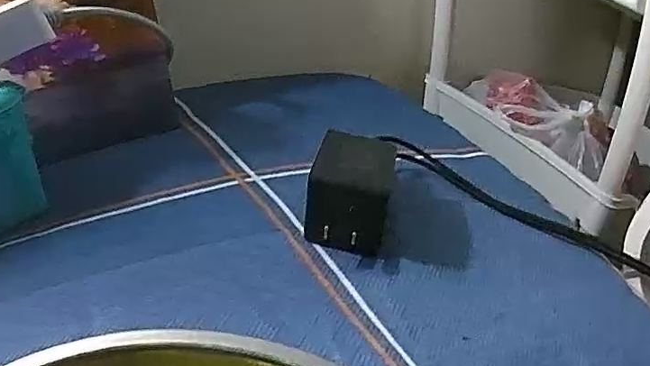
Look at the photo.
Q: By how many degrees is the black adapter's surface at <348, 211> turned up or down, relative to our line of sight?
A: 28 degrees down.
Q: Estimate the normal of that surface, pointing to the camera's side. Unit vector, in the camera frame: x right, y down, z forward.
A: [-0.11, 0.42, -0.90]
